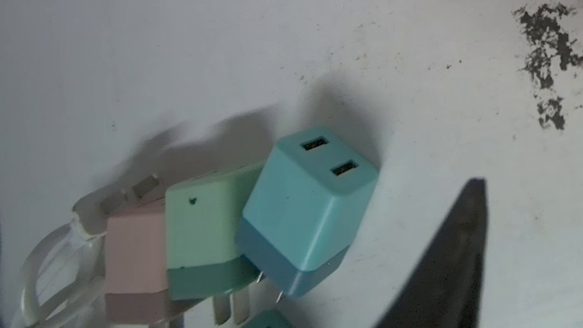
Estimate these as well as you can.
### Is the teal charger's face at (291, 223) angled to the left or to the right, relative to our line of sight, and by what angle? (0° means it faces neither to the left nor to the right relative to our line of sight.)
left by 47°

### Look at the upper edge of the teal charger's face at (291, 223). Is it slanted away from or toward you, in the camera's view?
toward

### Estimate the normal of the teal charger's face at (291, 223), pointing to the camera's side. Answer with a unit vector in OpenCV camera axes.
(-0.70, 0.25, -0.67)

